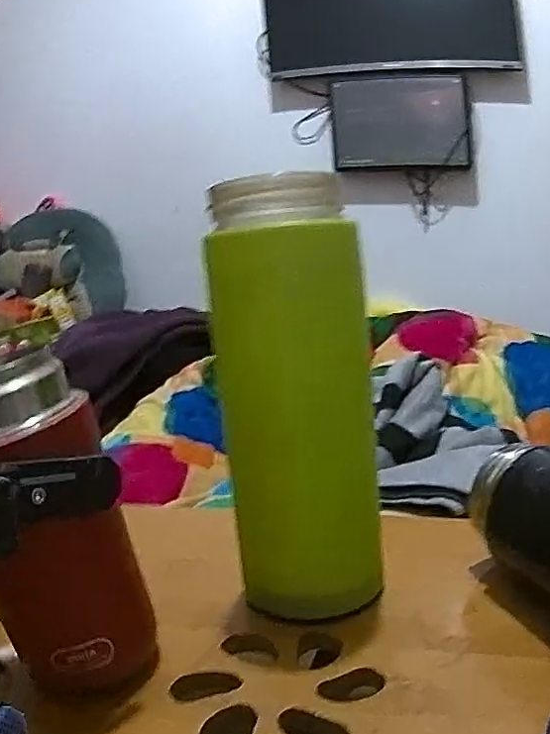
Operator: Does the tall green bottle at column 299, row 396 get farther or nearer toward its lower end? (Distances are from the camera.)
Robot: Farther
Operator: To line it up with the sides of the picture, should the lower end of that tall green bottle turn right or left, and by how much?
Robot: Turn it 7° left
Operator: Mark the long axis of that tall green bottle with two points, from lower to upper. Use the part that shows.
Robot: column 324, row 621 and column 272, row 173
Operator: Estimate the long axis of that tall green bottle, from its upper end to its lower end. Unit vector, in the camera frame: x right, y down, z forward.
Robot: [0.12, 0.98, 0.17]
